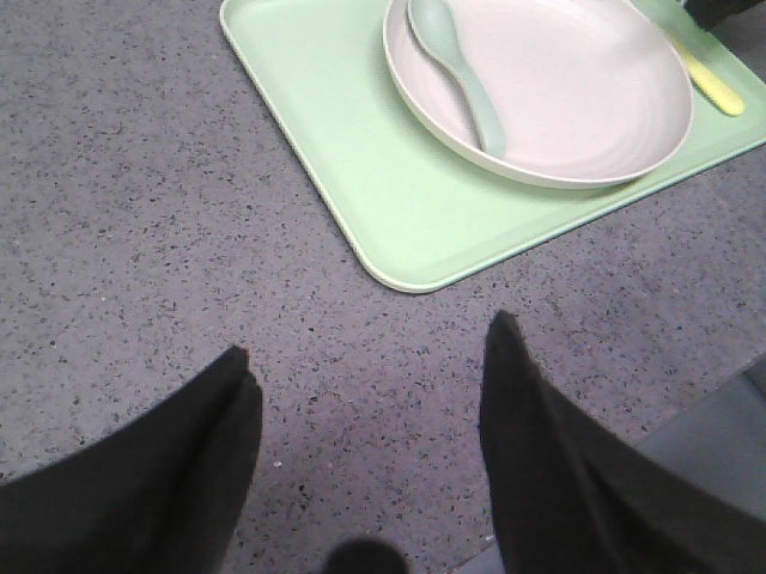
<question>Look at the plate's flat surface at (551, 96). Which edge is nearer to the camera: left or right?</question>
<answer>The left edge</answer>
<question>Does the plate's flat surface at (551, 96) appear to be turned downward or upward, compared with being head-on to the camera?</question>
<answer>Up</answer>
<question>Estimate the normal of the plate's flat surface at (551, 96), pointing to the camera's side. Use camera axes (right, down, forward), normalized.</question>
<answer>[0.15, -0.47, -0.87]</answer>
